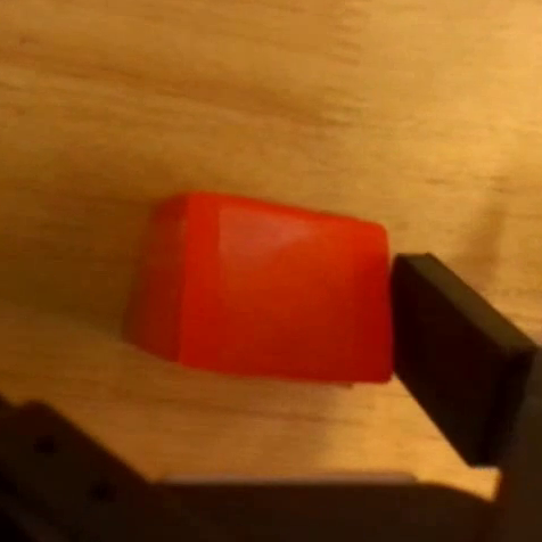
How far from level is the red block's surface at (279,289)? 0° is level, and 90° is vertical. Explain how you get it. Normal (right, down, forward): [0.42, -0.10, -0.90]
Up: [0.31, 0.26, -0.91]
Result: 22 degrees
